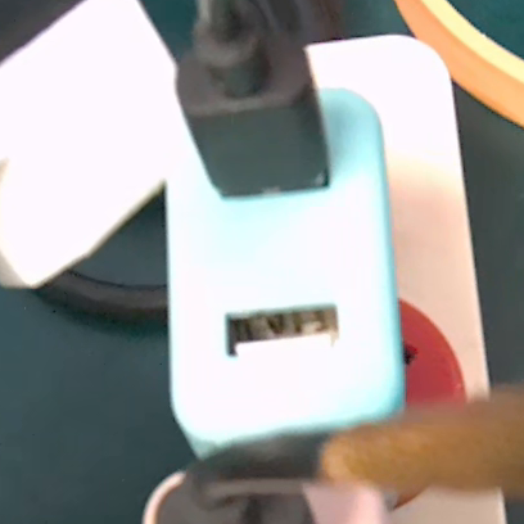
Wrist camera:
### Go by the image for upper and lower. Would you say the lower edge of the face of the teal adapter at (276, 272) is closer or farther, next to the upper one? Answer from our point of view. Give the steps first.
Normal (right, down, forward): [-0.09, -0.48, -0.87]
Result: closer

